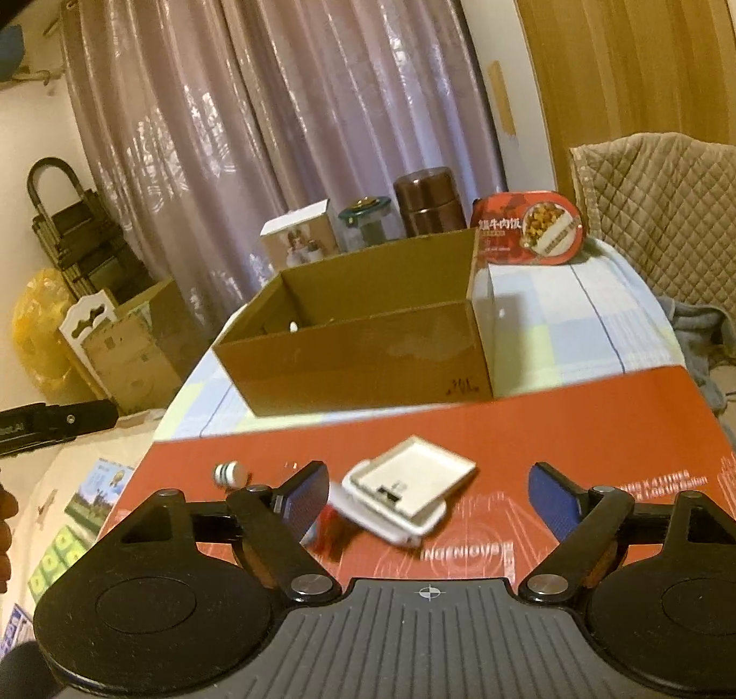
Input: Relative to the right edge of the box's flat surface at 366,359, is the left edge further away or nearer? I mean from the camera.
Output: further away
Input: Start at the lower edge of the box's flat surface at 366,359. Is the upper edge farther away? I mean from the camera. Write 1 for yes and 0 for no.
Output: 0
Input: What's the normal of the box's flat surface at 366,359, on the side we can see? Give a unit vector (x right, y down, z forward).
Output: (-0.24, 0.61, -0.75)
